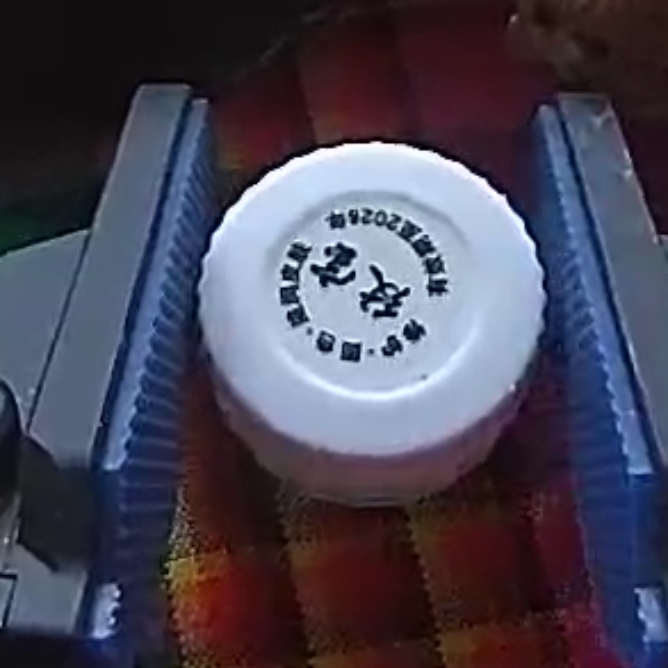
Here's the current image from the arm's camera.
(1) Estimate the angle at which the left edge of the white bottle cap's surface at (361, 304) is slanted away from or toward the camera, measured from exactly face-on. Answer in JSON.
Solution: {"direction": "away", "degrees": 1}
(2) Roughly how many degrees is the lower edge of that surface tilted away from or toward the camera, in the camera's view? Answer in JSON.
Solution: {"direction": "toward", "degrees": 18}
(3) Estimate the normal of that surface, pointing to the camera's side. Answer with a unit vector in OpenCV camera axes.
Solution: [-0.04, -0.30, -0.95]
